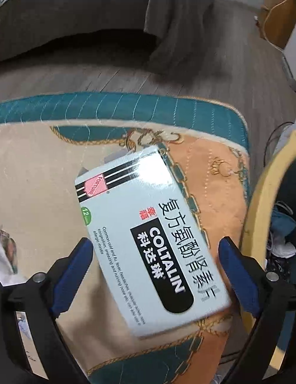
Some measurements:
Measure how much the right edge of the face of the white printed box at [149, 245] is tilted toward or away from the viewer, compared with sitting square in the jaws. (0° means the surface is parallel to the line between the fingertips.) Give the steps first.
Normal (right, down, forward): (-0.11, -0.32, -0.94)
Line between the fingertips: (1.00, 0.00, -0.04)
Result: Toward by 4 degrees
